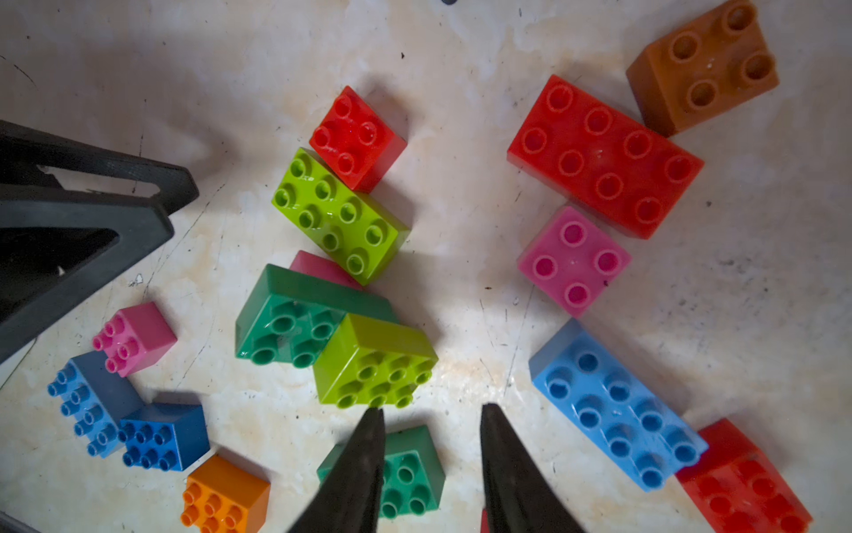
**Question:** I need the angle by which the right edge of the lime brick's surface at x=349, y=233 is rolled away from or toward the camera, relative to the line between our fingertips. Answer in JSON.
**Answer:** {"direction": "toward", "degrees": 13}

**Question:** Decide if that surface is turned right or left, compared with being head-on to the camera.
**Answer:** Left

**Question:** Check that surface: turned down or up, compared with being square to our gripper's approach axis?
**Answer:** Up

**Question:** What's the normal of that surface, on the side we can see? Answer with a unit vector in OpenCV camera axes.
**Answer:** [-0.24, 0.12, -0.96]

